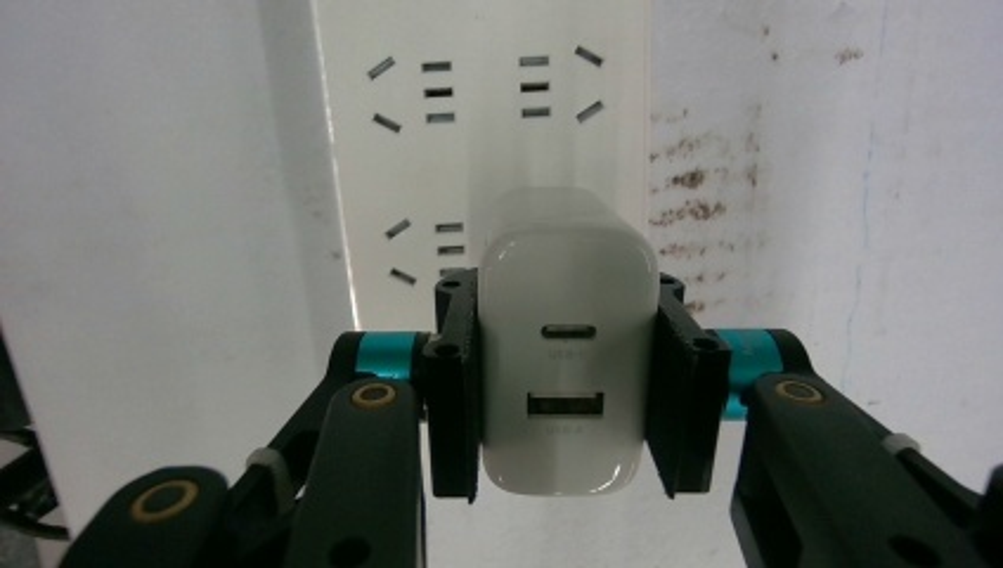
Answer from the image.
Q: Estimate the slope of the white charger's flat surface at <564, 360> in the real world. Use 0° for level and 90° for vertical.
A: 1°
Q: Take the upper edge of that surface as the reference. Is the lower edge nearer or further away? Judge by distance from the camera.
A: further away
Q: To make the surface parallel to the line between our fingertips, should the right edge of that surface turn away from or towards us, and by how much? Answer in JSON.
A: {"turn": "none", "degrees": 0}
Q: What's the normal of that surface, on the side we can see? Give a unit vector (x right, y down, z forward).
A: (0.01, 0.27, -0.96)
